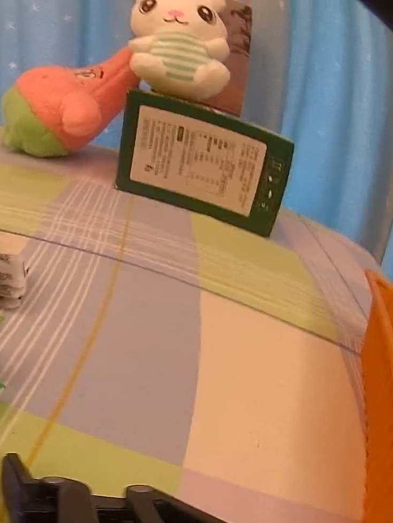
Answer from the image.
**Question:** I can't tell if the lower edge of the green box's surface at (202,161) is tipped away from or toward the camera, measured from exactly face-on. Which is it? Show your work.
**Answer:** Normal (right, down, forward): x=0.05, y=0.39, z=-0.92
Result: Away

